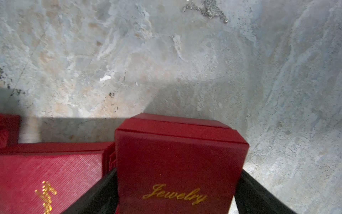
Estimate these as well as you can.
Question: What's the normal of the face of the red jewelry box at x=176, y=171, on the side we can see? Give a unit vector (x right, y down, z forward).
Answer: x=0.00, y=0.23, z=-0.97

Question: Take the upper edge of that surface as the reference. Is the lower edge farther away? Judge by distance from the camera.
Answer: yes

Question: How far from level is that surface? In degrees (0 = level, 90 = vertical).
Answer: 11°

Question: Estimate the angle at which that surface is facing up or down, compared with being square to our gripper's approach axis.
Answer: 14° up

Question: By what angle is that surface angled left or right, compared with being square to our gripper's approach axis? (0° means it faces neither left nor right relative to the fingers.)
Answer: 2° right

